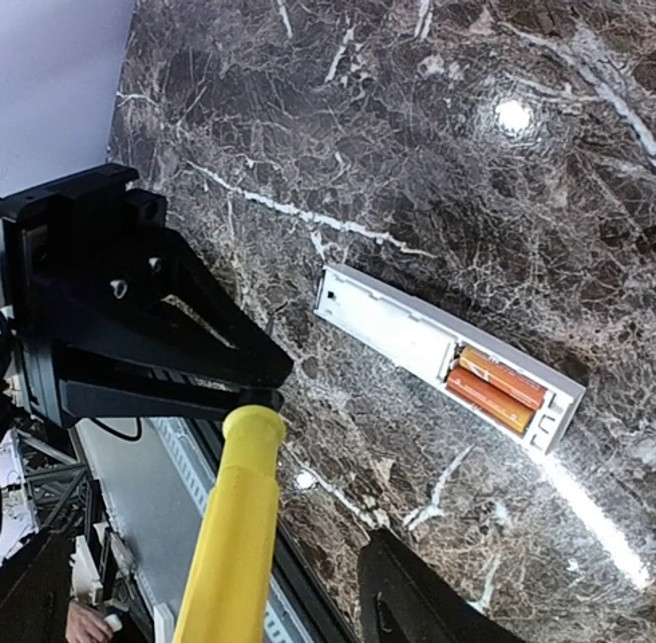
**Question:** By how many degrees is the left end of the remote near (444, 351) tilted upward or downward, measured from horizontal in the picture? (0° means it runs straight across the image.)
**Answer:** 30° up

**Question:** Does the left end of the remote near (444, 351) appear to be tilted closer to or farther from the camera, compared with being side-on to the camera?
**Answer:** Farther

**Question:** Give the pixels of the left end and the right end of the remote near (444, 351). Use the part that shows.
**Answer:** (316, 281) and (569, 426)

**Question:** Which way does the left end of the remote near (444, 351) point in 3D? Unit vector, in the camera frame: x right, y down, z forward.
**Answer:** [-0.68, -0.40, 0.61]

